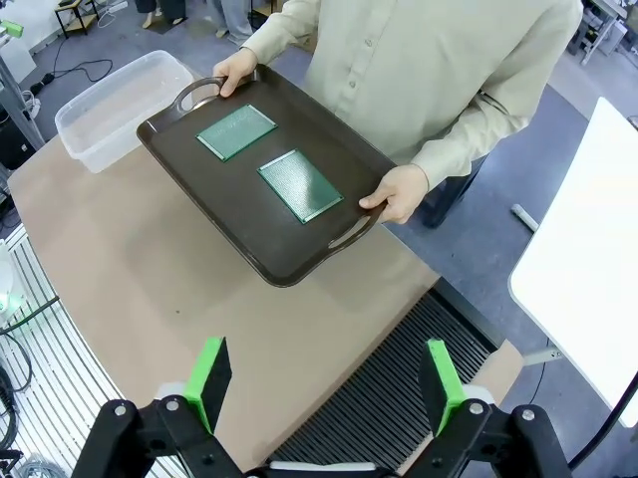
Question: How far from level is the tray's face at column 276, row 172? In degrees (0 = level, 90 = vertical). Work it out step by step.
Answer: Normal (right, down, forward): (0.15, -0.44, -0.89)
Up: (0.09, -0.39, -0.92)
Result: 5°

